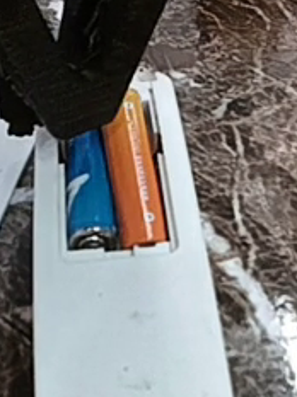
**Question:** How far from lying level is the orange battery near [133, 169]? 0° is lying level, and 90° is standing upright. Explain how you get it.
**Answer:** Ends: lower [144, 246]; upper [121, 92]
Axis, upper to lower (right, down, forward): [0.13, 0.81, -0.58]
Up: [-0.02, -0.68, -0.73]
Result: 7°

